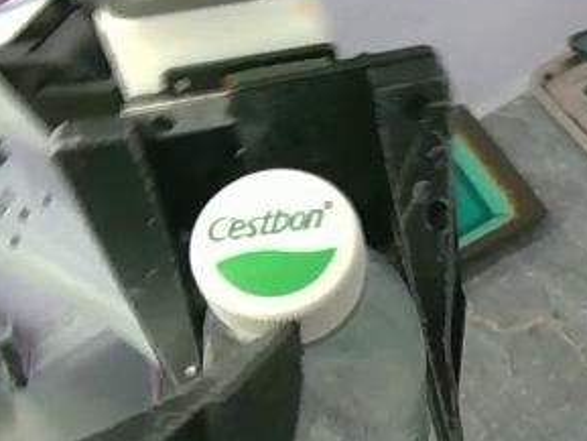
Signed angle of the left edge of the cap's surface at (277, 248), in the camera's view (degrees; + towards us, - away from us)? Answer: -9
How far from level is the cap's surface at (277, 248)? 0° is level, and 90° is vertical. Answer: 25°.
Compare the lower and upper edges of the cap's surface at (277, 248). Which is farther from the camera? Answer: The upper edge.
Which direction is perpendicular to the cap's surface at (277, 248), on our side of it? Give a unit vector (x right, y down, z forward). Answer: [-0.13, -0.46, -0.88]
